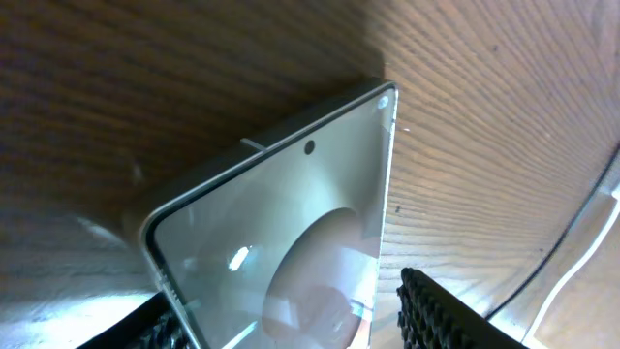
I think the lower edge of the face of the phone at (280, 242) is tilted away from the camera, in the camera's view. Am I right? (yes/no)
yes

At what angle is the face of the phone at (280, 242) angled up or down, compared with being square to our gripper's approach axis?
2° down

